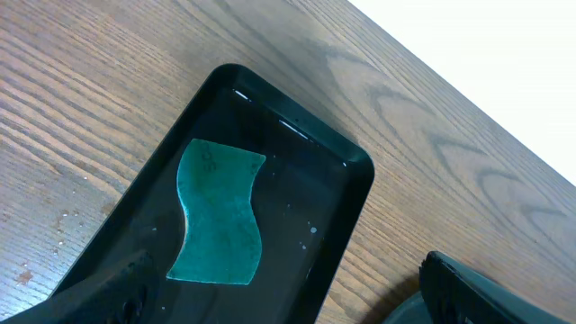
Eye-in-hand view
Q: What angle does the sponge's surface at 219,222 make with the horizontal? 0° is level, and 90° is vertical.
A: 2 degrees
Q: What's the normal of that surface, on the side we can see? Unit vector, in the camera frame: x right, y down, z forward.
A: (0.34, -0.15, -0.93)
